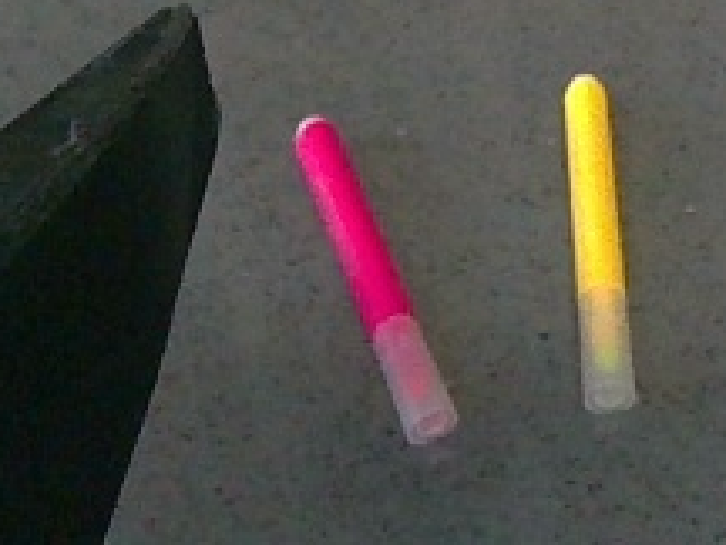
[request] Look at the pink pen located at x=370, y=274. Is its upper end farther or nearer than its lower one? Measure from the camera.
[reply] farther
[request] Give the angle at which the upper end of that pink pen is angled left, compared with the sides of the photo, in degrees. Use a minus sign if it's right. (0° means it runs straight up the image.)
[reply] 22
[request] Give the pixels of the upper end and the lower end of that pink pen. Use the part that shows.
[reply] x=307, y=119 and x=438, y=439
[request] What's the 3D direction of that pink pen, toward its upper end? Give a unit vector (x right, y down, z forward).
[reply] (-0.33, -0.73, 0.61)
